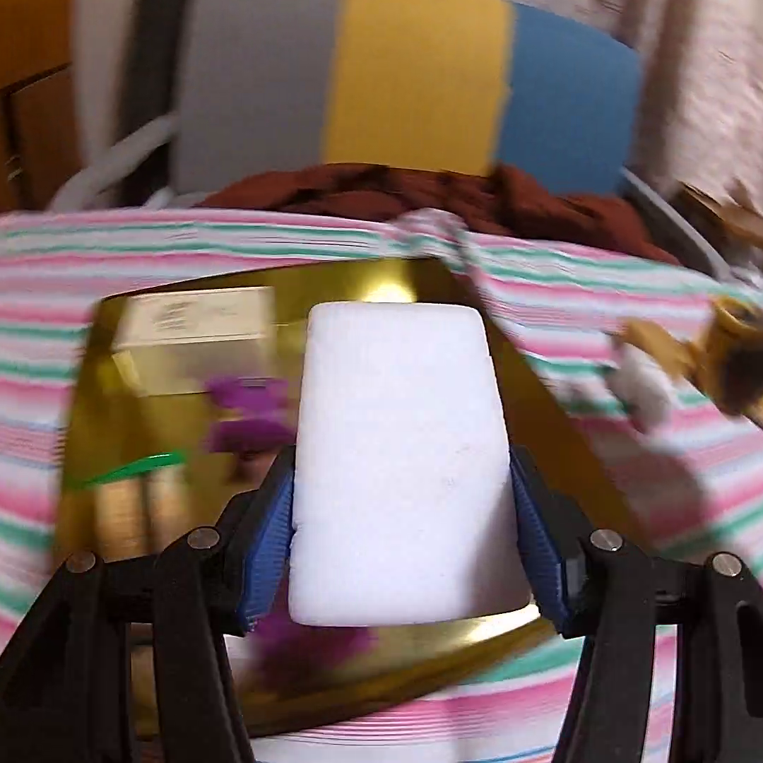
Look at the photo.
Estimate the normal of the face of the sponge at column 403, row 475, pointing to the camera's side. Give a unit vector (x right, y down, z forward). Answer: (0.04, -0.50, -0.87)
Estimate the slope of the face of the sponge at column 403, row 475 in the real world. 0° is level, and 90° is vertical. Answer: 14 deg
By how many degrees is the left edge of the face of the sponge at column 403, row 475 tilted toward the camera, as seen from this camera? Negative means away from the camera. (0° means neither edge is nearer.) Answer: 5
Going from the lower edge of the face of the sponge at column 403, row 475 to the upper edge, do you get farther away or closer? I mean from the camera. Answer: farther away
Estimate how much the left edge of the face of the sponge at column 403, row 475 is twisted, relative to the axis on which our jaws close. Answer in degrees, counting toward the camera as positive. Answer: 4
